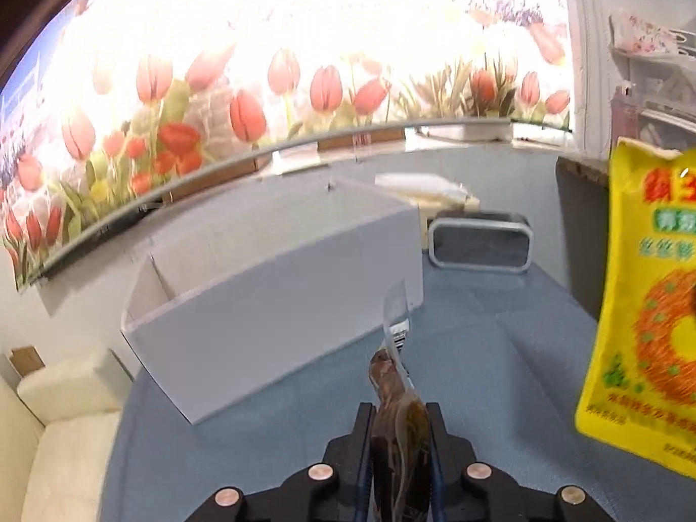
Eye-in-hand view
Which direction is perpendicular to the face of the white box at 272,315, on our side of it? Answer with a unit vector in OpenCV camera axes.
[0.46, 0.34, -0.82]
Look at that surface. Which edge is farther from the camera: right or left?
The right edge.
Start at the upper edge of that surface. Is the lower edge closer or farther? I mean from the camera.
Farther.
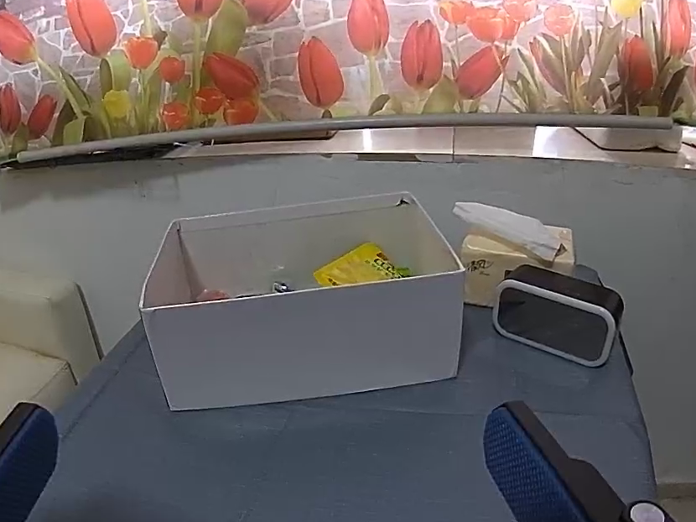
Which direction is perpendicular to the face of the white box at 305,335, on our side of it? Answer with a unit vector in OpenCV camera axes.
[0.15, 0.45, -0.88]
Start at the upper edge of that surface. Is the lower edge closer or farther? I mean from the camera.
Farther.
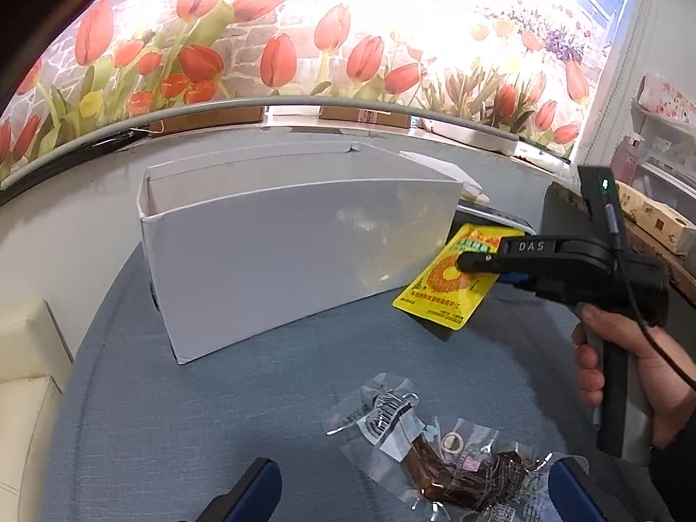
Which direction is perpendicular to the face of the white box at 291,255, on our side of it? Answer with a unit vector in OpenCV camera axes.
[0.54, 0.45, -0.71]
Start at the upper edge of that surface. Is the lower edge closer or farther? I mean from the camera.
Farther.
